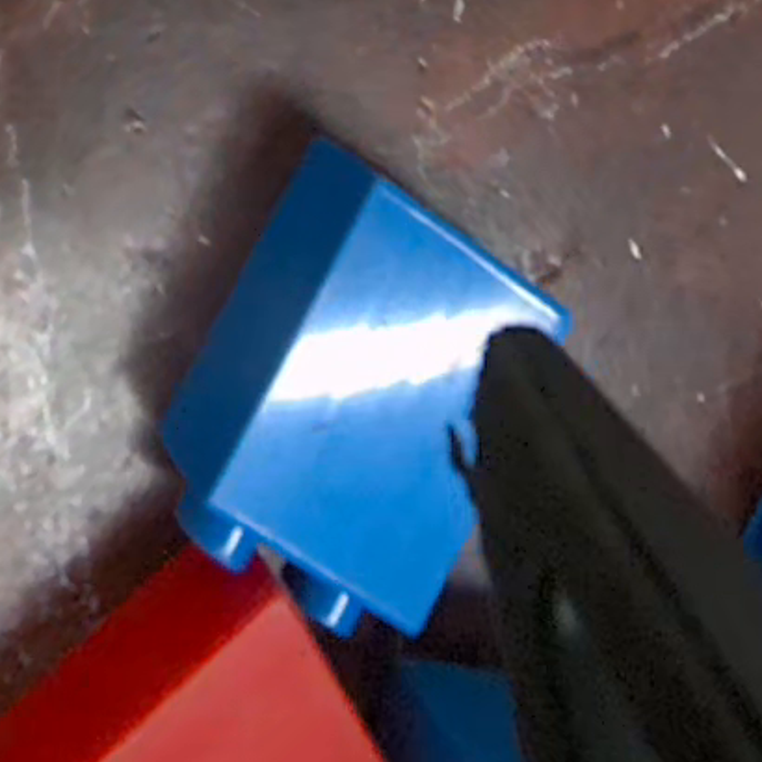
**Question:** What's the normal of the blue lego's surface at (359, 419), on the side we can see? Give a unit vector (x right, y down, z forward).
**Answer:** x=0.47, y=0.38, z=-0.79

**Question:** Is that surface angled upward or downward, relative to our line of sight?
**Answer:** Downward.

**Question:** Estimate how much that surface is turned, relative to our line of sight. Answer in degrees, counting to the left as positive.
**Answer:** -30

